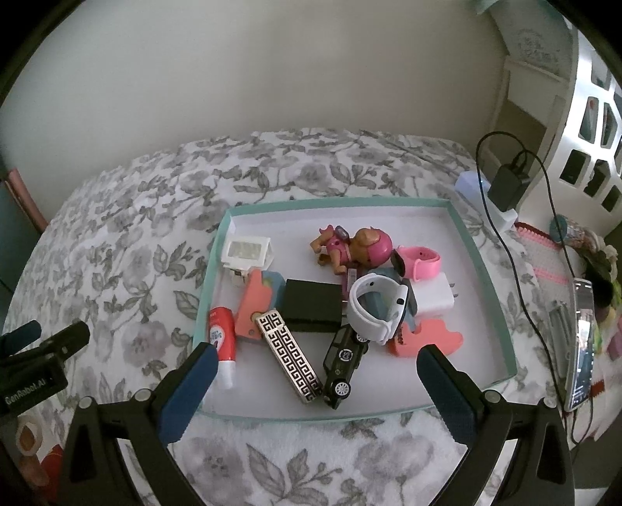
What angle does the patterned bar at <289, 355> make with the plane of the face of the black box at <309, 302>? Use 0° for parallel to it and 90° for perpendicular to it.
11°
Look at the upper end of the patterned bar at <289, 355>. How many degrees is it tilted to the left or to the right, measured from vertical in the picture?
to the left by 33°
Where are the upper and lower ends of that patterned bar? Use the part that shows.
<262, 312> and <317, 397>
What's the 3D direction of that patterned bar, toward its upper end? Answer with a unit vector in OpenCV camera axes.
[-0.53, -0.79, 0.30]
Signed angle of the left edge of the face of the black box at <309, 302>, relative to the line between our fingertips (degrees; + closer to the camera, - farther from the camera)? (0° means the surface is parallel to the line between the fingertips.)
4
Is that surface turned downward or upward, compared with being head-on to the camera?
upward
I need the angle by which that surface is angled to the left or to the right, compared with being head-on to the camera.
to the right by 3°
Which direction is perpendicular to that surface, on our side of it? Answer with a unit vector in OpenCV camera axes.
[0.06, -0.58, -0.81]
